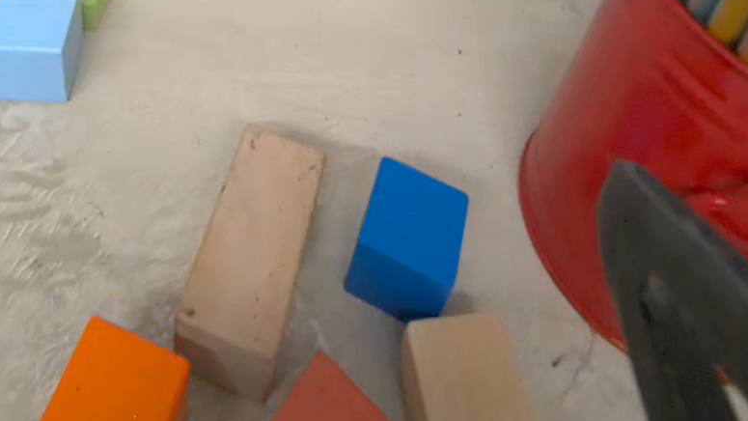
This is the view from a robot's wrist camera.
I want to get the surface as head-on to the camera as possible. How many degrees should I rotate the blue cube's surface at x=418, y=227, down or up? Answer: Turn it 27° down
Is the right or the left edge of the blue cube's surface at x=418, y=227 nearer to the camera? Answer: Left
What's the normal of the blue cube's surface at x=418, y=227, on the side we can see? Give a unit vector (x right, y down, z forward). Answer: x=0.20, y=-0.45, z=-0.87
